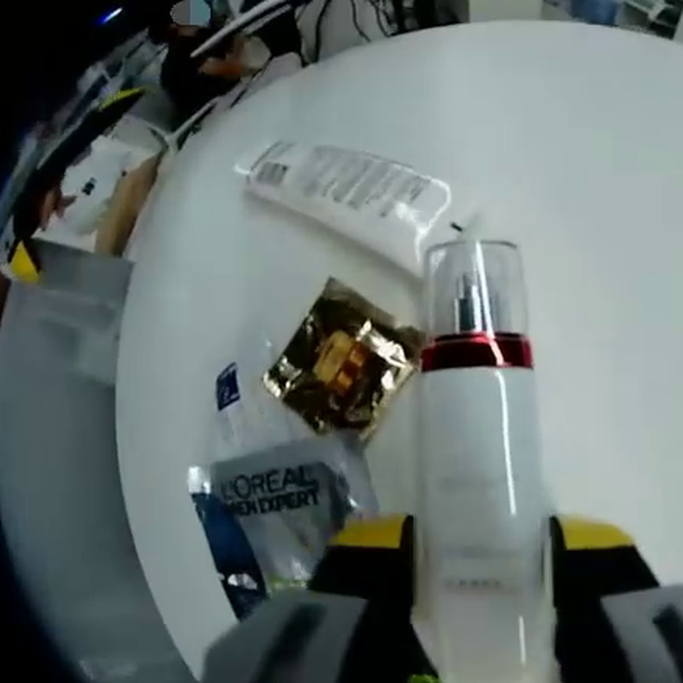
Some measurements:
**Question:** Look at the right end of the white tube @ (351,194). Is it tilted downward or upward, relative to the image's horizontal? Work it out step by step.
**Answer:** Ends: right (459,241); left (241,158)
Result: Down

